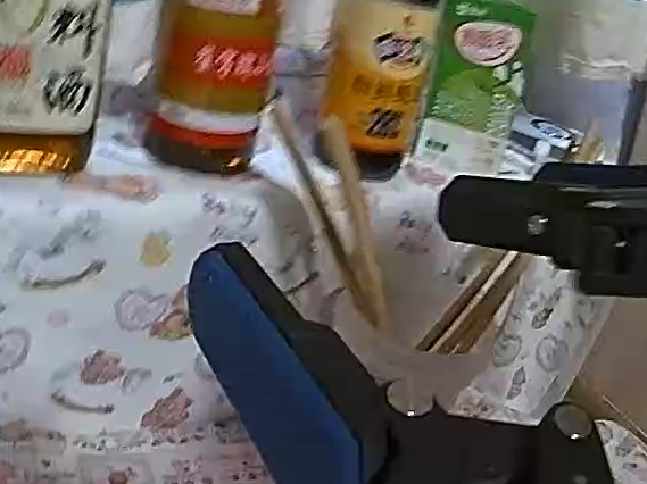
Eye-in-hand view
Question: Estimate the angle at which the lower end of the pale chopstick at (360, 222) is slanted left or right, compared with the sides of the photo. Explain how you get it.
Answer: Ends: lower (381, 330); upper (331, 116)
Result: Right by 13 degrees

